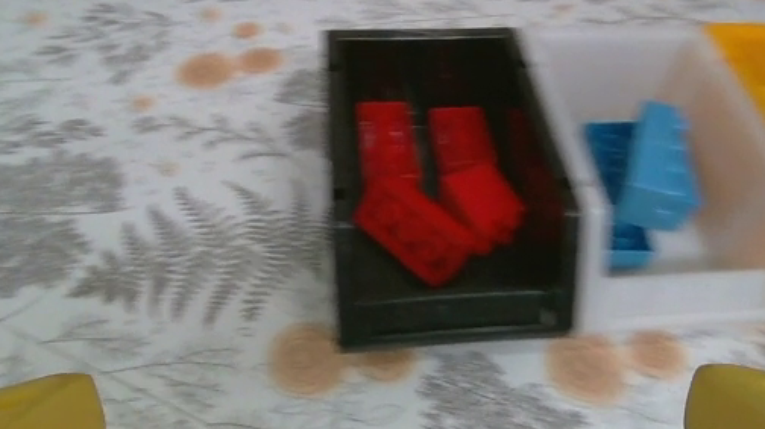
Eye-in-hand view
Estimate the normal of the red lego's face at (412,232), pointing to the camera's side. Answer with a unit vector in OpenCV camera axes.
[-0.53, 0.20, -0.82]
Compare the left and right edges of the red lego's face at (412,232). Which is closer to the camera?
right
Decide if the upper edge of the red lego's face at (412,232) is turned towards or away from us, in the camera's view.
towards
